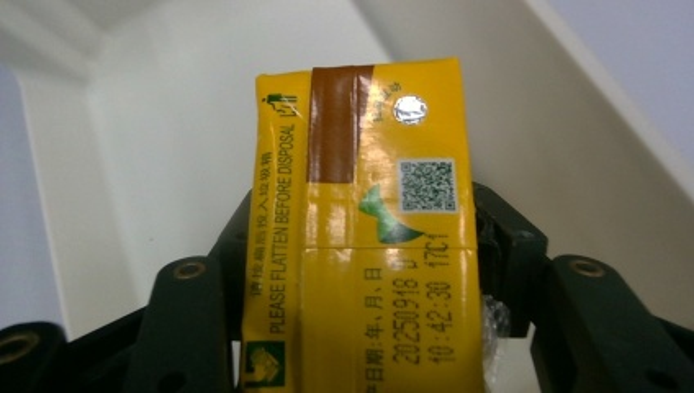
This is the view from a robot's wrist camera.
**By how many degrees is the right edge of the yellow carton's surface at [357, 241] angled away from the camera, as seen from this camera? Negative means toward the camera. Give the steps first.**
Normal (right, down, forward): [-0.11, -0.24, -0.97]
Result: -5

